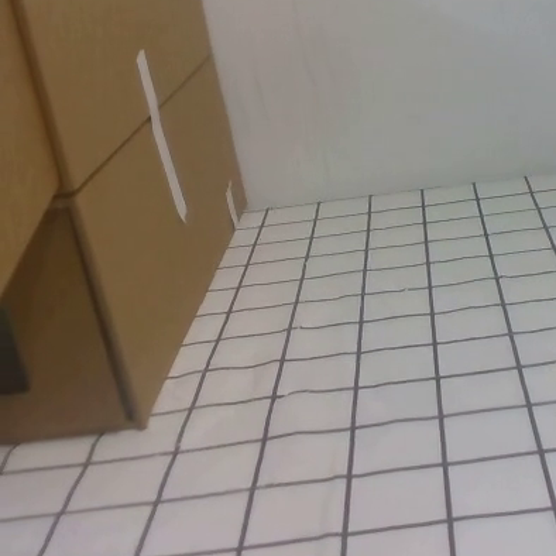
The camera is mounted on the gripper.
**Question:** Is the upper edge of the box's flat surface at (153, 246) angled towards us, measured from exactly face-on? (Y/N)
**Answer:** N

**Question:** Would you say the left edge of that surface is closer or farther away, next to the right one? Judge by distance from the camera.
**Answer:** closer

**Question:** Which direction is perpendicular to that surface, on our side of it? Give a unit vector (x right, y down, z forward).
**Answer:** (0.97, -0.11, -0.22)

